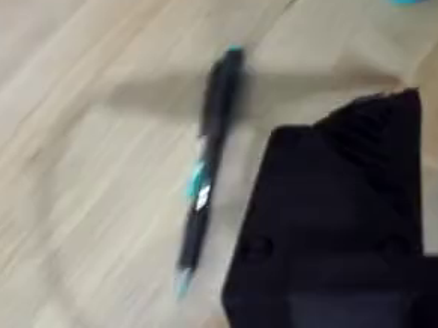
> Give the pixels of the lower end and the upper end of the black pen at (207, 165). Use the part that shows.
(180, 297) and (231, 46)
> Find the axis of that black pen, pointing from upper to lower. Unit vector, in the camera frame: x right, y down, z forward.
x=-0.16, y=0.99, z=0.01
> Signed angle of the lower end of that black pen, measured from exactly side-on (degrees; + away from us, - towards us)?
1
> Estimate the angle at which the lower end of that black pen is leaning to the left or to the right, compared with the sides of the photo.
11 degrees to the left
